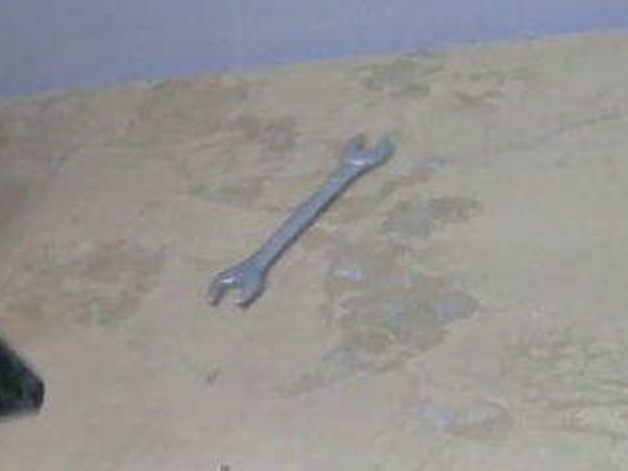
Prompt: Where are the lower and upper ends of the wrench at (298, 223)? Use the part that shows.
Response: (217, 308) and (384, 132)

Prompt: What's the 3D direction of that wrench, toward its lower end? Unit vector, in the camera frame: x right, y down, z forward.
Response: [-0.60, 0.63, -0.50]

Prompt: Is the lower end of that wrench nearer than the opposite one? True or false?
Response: True.

